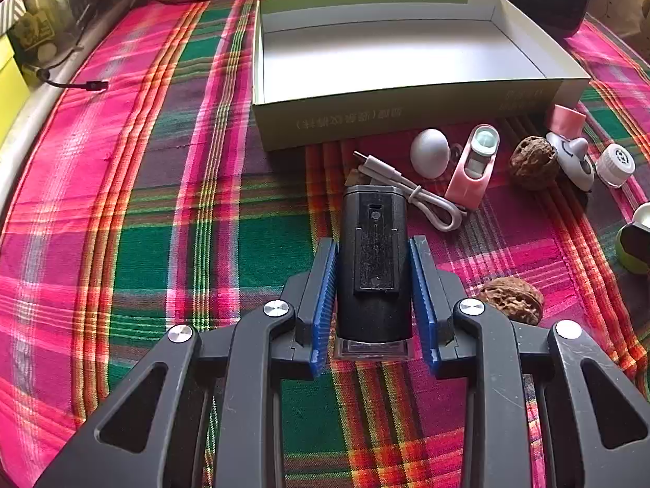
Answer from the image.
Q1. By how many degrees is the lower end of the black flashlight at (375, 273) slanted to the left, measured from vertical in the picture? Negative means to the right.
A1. 2

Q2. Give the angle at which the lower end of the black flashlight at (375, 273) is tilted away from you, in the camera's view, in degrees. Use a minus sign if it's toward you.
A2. -18

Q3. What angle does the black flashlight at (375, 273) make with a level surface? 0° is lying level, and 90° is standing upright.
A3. 3°

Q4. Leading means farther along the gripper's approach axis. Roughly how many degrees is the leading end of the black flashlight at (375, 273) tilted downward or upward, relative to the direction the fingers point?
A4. up by 39°

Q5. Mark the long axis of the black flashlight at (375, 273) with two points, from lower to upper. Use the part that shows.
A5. (371, 360) and (378, 185)

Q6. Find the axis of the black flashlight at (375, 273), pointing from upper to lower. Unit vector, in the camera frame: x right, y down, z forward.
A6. (-0.11, 0.93, -0.36)

